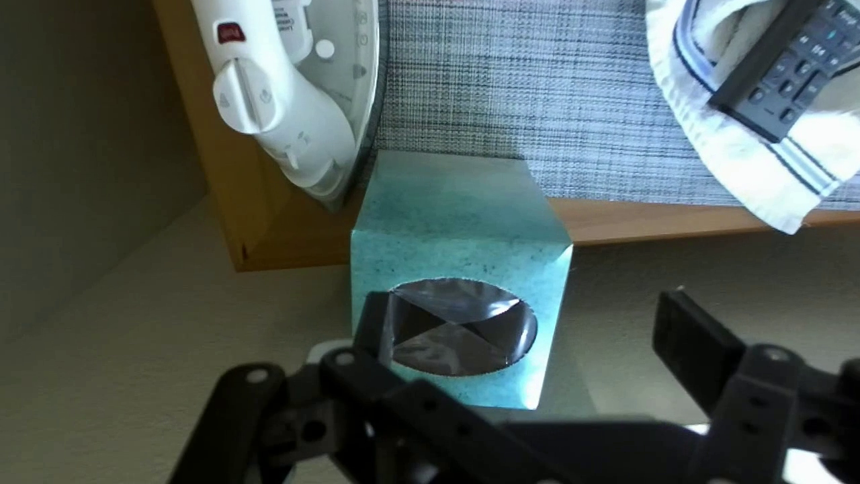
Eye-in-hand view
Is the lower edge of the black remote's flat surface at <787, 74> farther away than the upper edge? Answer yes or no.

yes

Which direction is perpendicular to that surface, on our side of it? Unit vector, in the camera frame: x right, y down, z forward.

[-0.01, 0.43, -0.90]

